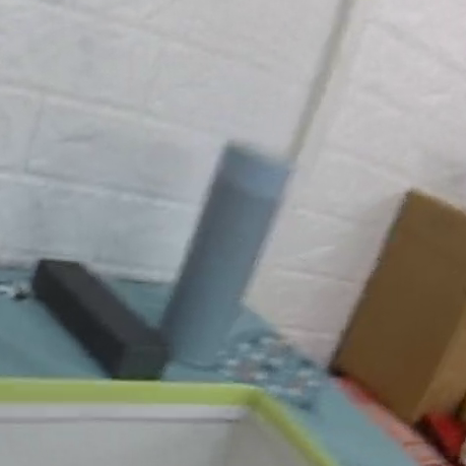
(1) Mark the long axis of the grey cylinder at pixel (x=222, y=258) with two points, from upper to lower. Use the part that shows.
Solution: (x=259, y=153) and (x=183, y=362)
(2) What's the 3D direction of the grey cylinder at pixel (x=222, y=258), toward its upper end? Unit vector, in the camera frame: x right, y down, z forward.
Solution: x=0.34, y=-0.91, z=-0.23
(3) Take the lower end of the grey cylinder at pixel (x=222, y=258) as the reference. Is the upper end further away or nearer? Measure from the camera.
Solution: nearer
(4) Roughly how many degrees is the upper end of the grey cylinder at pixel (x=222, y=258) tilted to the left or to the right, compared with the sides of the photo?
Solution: right by 20 deg
